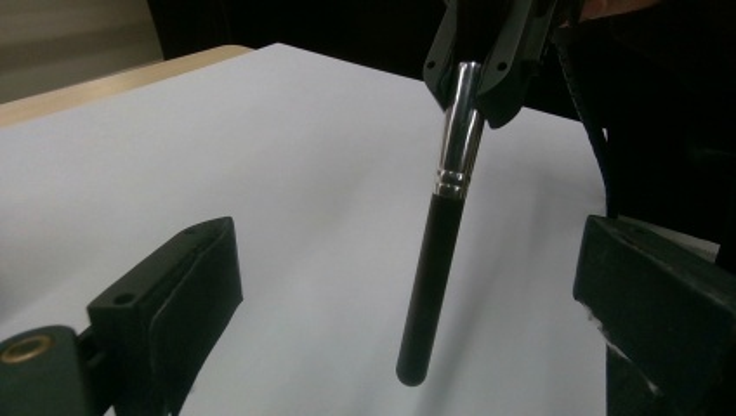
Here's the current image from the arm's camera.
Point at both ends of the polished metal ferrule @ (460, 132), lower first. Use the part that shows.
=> (452, 197) and (468, 62)
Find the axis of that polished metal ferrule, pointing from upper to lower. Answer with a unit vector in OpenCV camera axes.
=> (-0.13, 0.99, -0.04)
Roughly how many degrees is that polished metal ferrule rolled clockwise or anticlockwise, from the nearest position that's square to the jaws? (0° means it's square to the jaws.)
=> 8° clockwise
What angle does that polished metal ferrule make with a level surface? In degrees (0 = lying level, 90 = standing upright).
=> 49°
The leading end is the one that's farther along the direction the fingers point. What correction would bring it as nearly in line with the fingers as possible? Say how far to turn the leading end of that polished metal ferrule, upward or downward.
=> Turn it 70° downward
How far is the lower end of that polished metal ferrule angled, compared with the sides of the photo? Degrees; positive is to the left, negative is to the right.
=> 7
